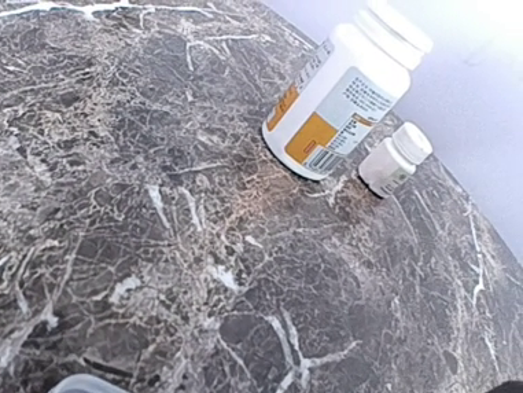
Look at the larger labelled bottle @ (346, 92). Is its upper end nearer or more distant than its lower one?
Nearer
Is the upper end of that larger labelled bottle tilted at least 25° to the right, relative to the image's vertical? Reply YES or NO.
YES
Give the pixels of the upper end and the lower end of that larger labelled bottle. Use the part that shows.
(404, 15) and (288, 166)
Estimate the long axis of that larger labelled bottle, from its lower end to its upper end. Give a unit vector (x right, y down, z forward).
[0.56, -0.68, -0.48]
